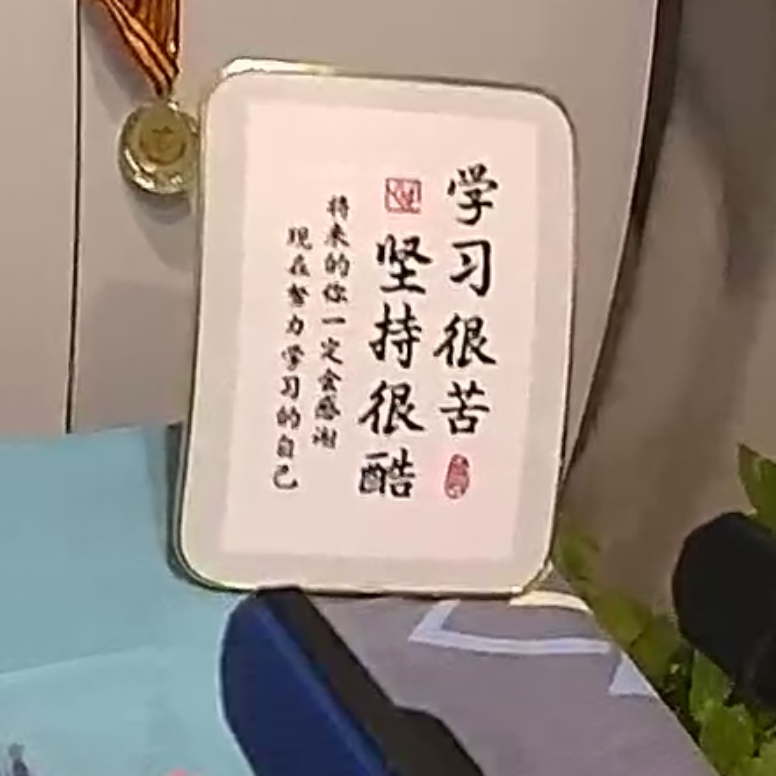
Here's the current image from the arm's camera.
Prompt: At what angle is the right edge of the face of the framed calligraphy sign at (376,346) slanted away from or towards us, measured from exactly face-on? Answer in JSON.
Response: {"direction": "away", "degrees": 14}

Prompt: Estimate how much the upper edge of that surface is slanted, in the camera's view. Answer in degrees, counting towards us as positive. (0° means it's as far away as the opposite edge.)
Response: 2

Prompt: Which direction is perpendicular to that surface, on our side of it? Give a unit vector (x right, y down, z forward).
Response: x=0.26, y=0.06, z=-0.96

